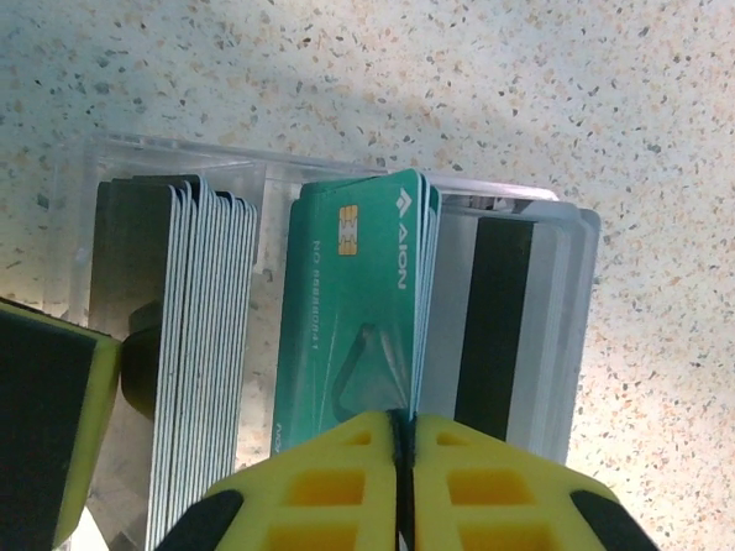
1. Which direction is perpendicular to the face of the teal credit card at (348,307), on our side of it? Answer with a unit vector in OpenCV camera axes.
(-0.84, 0.02, -0.55)
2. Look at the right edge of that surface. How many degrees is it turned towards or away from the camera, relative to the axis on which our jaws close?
Towards by 53 degrees
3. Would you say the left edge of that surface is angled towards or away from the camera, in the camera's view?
Away
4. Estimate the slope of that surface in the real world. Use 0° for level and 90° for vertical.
73 degrees
